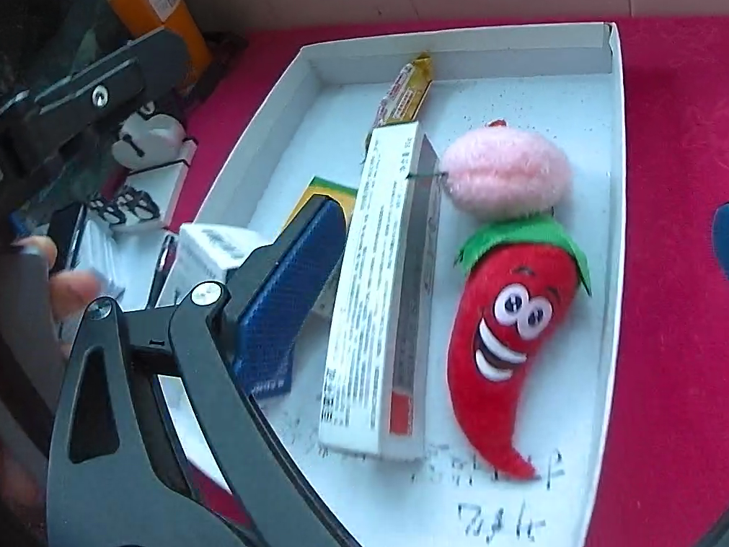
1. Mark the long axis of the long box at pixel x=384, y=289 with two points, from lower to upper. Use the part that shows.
x=365, y=456 and x=416, y=119
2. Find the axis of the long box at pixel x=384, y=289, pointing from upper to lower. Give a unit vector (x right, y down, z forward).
x=-0.20, y=0.91, z=-0.36
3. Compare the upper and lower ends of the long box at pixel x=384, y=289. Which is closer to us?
the lower end
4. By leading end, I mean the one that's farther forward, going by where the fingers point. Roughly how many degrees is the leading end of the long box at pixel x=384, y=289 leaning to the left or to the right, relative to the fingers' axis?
to the left by 1 deg
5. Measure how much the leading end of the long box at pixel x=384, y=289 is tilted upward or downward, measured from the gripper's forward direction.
upward by 27 deg
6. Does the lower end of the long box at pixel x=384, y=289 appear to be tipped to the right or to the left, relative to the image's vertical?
to the left
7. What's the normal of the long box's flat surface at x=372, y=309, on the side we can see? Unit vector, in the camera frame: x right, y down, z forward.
x=-0.45, y=-0.40, z=-0.79
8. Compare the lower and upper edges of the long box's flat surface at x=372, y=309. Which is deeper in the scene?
the upper edge
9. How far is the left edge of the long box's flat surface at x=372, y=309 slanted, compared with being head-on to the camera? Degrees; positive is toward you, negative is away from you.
-28
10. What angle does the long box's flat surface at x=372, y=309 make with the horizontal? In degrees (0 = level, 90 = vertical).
1 deg
